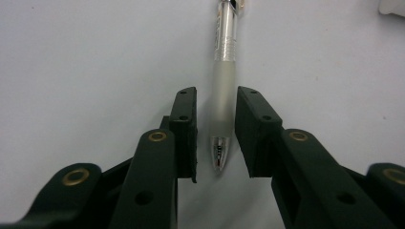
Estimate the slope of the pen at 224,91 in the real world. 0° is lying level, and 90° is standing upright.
1°.
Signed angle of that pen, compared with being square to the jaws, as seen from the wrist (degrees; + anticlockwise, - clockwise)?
-5
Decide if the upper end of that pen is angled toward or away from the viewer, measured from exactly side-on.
Away from the viewer.
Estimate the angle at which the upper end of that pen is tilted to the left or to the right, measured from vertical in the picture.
To the right by 3°.
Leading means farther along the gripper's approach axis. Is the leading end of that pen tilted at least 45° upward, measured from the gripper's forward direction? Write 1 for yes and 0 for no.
1
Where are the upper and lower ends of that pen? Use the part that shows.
229,0 and 219,175
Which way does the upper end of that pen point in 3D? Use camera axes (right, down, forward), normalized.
(0.08, -0.98, 0.19)
